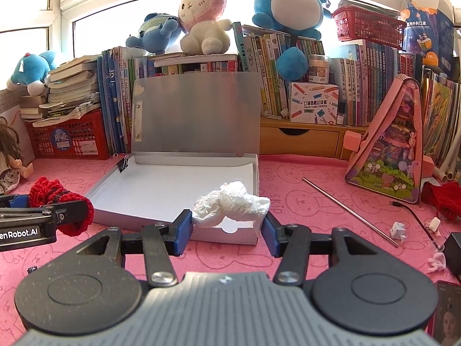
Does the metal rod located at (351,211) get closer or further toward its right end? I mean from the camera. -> closer
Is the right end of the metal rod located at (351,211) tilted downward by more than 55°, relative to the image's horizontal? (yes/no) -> no
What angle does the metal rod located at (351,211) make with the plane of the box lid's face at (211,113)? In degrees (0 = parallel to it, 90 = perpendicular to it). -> 50°
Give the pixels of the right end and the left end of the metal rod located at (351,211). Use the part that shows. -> (398,246) and (301,178)
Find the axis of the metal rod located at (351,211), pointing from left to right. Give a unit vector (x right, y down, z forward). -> [0.46, 0.44, -0.77]
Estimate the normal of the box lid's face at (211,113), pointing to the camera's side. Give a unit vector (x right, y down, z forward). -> [-0.14, 0.20, -0.97]
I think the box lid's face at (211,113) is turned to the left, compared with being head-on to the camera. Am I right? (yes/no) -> yes
